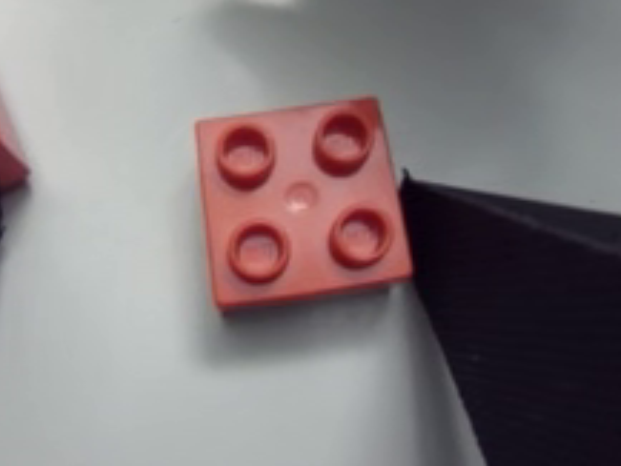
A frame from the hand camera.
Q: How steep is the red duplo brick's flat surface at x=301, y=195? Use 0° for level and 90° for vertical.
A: 3 deg
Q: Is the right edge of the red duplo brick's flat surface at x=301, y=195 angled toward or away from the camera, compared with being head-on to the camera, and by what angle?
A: away from the camera by 5 deg
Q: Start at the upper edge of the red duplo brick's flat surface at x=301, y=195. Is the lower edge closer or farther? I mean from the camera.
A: closer
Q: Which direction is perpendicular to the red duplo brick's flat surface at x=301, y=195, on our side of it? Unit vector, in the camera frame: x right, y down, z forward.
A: x=0.10, y=-0.15, z=-0.98
